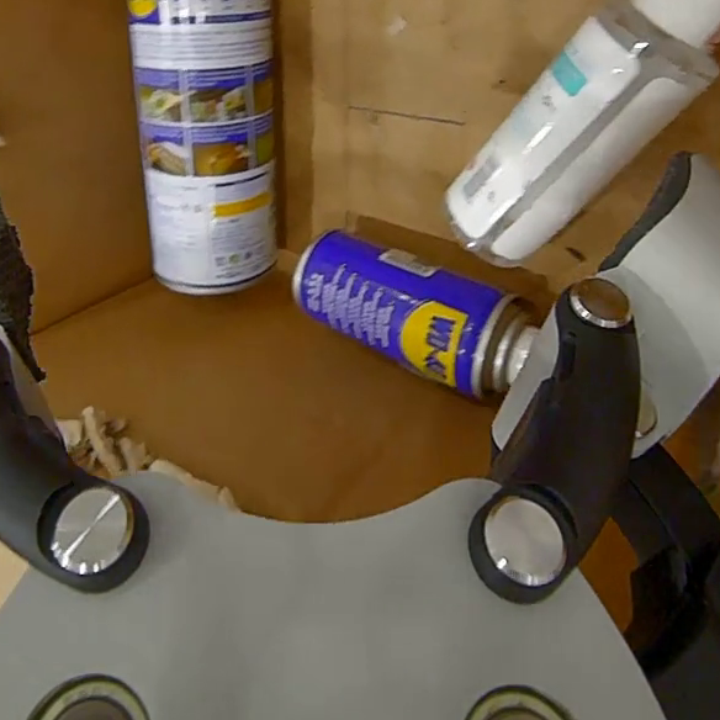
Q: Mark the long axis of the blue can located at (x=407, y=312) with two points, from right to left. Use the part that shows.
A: (x=522, y=368) and (x=299, y=260)
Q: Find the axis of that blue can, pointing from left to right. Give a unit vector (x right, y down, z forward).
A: x=0.77, y=0.42, z=-0.48
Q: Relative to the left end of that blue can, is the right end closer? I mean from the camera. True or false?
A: True
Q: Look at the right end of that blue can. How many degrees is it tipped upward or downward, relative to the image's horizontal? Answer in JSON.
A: {"direction": "down", "degrees": 26}
